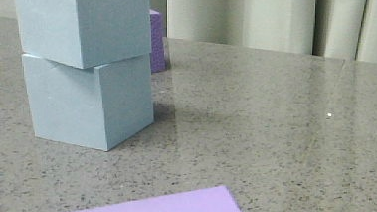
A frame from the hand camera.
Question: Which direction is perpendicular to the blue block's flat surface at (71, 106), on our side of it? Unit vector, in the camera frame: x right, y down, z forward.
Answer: (-0.44, 0.33, -0.83)

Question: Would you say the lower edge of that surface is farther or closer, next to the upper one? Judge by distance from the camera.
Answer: farther

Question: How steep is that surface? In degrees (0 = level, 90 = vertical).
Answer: 90 deg

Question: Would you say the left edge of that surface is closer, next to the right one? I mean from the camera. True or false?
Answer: false

